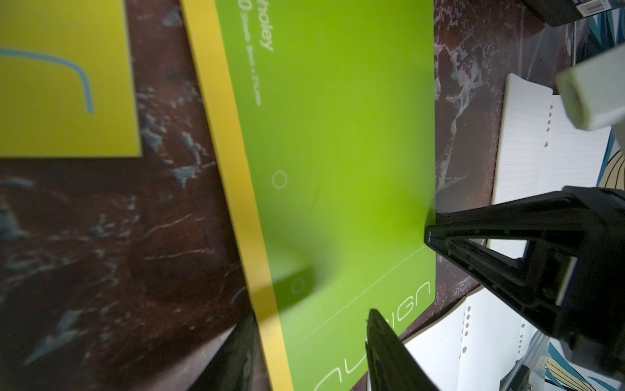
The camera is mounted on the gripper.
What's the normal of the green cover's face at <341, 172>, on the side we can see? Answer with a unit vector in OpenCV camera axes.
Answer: x=0.55, y=0.13, z=-0.82
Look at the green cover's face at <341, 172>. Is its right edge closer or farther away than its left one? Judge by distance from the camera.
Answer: Farther away
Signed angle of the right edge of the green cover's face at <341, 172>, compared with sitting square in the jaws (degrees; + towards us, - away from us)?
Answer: -33
